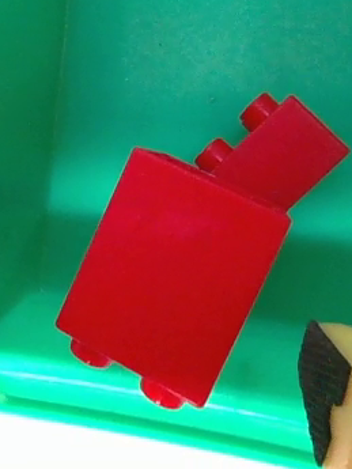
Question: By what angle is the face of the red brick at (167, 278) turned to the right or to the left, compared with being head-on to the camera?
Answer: Left by 8 deg

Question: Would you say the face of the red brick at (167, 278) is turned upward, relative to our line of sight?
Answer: No

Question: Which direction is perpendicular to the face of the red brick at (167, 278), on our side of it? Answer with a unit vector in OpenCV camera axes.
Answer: x=-0.12, y=0.11, z=-0.99

